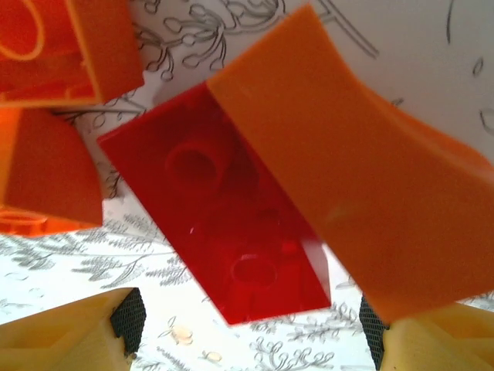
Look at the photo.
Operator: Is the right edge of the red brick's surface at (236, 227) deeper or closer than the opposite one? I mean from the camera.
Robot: closer
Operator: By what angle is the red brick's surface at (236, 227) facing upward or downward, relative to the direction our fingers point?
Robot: down by 3°
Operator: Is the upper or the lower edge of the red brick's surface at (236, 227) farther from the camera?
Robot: lower
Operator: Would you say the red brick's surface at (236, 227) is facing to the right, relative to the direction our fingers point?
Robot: no
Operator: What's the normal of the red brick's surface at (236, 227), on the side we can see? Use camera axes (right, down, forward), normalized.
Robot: [-0.19, 0.46, -0.87]
